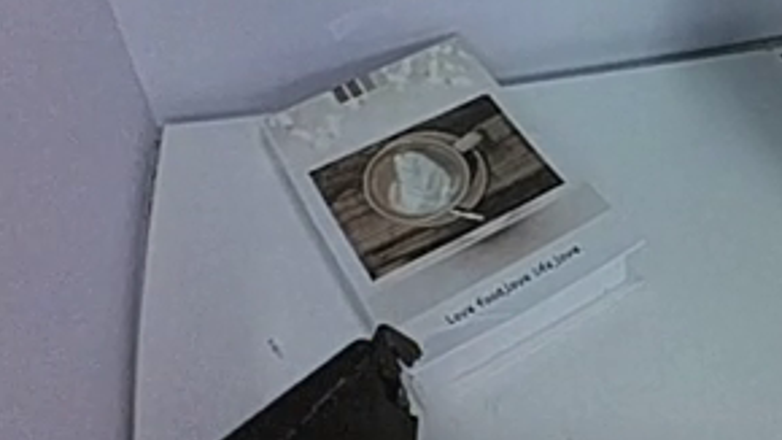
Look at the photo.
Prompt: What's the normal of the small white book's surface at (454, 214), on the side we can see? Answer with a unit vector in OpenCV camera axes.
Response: [-0.17, -0.61, -0.77]

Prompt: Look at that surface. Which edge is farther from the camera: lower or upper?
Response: the upper edge

